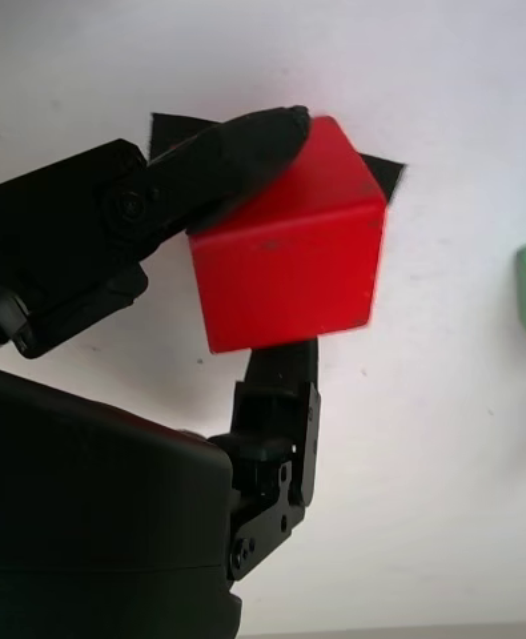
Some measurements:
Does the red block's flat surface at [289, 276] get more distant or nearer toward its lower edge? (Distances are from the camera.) more distant
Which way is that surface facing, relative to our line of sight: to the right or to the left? right
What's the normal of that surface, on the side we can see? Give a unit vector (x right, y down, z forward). (0.22, 0.71, -0.67)
